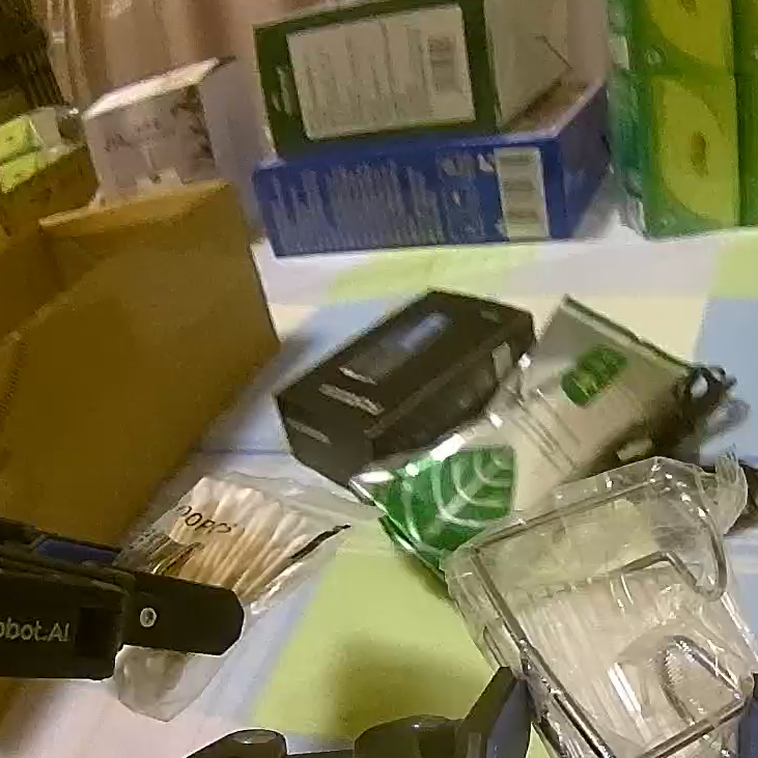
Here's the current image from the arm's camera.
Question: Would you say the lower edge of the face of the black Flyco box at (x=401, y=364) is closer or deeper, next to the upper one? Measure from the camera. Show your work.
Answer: Normal (right, down, forward): (-0.24, -0.83, -0.51)
Result: Closer.

